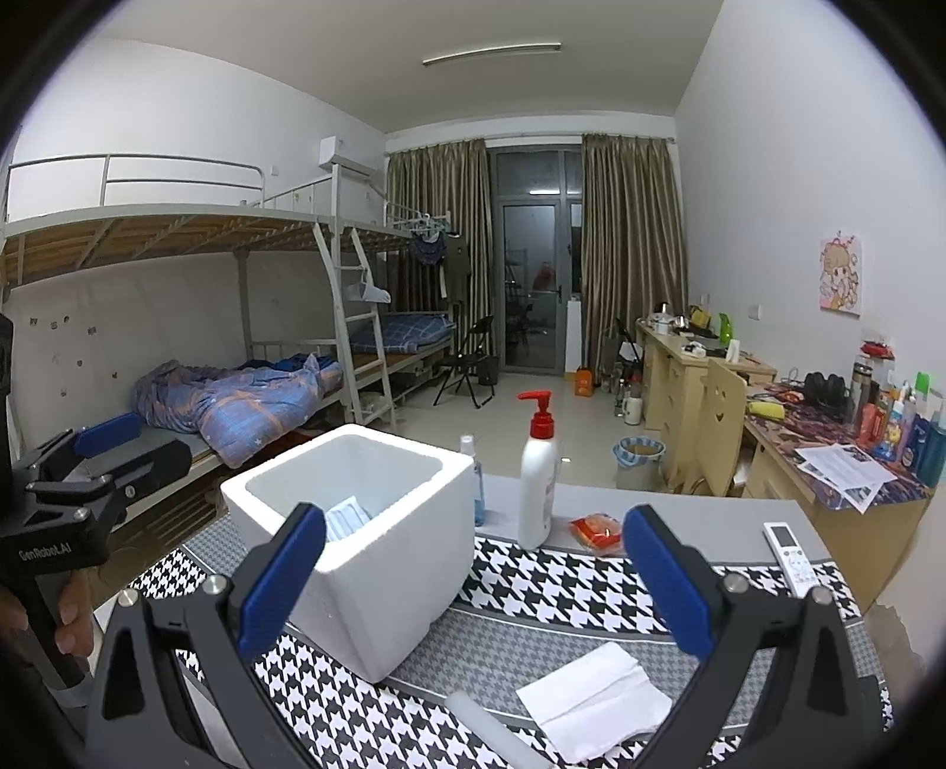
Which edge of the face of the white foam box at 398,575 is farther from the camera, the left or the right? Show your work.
Normal (right, down, forward): [0.86, 0.14, -0.49]
Result: The right edge.

